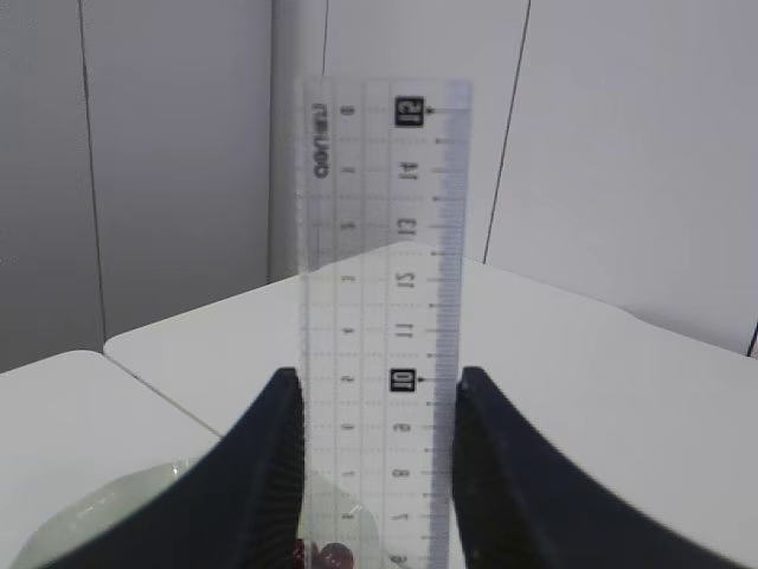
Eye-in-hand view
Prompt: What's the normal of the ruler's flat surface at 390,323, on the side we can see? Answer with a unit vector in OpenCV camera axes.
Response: x=-0.02, y=0.25, z=-0.97

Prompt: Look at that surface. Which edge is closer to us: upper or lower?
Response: Upper.

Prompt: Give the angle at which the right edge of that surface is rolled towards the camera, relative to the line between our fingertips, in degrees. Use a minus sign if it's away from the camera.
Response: 2

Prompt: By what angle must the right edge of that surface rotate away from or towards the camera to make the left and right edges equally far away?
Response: 0 deg.

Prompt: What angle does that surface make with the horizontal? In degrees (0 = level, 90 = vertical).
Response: 82 deg.

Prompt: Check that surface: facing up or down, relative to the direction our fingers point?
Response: Up.

